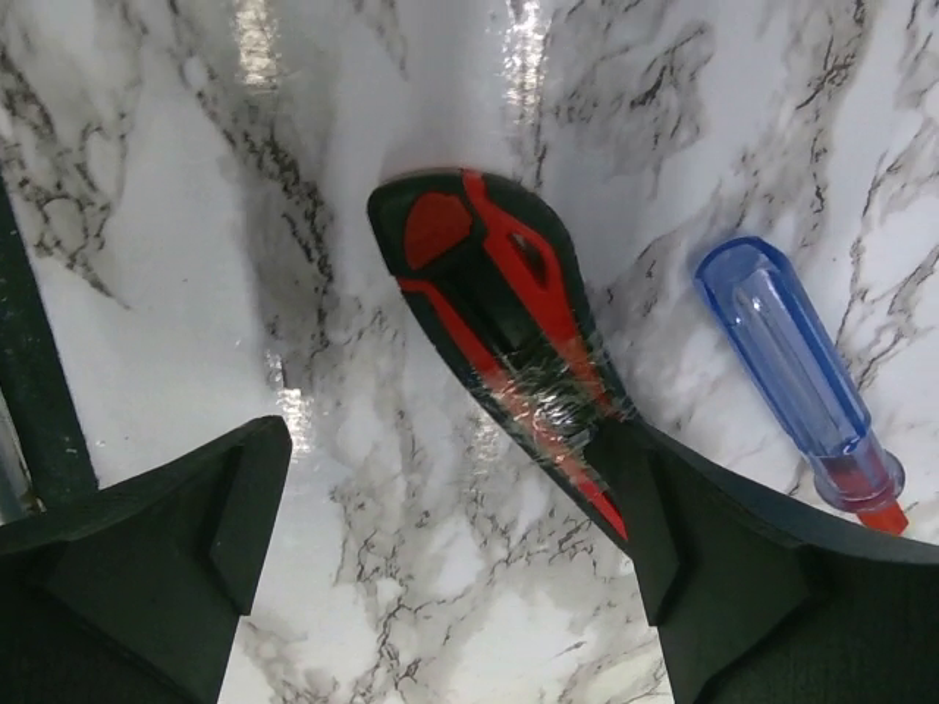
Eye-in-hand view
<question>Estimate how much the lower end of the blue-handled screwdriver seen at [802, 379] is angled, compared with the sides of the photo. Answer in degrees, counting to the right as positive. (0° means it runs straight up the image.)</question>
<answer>29</answer>
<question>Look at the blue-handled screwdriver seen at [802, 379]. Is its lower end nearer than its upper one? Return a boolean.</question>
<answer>False</answer>
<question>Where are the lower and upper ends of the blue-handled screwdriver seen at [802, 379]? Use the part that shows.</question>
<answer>[889, 537] and [726, 241]</answer>
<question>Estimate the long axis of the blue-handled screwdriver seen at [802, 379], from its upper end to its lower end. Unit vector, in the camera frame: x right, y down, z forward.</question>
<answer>[0.61, 0.69, 0.38]</answer>
